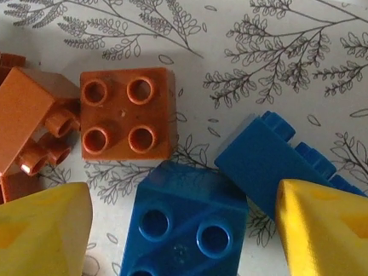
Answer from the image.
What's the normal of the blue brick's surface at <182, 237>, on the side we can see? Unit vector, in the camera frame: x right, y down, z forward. [-0.11, 0.08, -0.99]
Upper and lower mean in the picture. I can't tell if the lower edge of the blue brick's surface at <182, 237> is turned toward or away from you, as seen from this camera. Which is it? Away
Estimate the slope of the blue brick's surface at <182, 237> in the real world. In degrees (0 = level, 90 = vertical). 2 deg
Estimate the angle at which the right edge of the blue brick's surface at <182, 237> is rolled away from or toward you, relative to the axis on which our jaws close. Toward by 7 deg
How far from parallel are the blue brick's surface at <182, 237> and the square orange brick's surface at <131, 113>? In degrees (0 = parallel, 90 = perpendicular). 1 deg
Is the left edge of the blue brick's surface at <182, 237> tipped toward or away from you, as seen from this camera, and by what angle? Away by 7 deg
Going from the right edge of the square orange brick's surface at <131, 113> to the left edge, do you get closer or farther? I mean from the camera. Farther
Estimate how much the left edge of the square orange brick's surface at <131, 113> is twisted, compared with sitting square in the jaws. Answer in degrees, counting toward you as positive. -6
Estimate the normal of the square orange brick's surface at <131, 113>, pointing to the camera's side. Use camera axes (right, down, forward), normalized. [-0.09, 0.08, -0.99]
